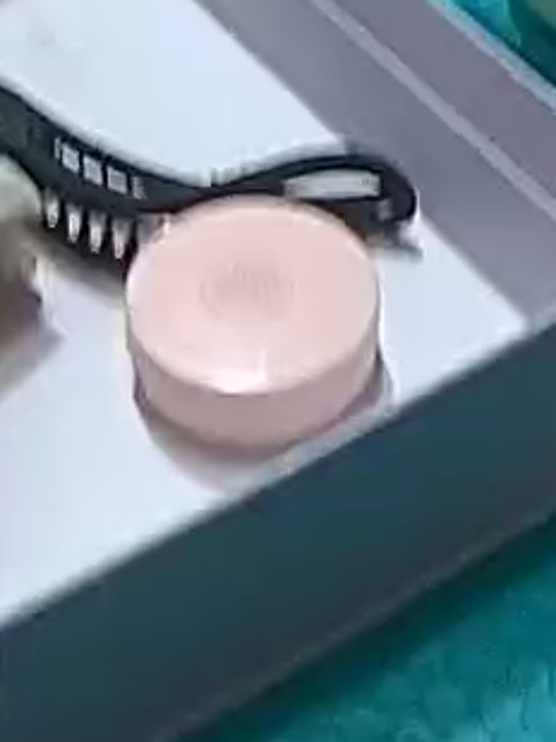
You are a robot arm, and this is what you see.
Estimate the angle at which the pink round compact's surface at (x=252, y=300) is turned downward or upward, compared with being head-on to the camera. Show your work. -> Normal (right, down, forward): [-0.01, -0.62, -0.79]
Result: 41 deg upward
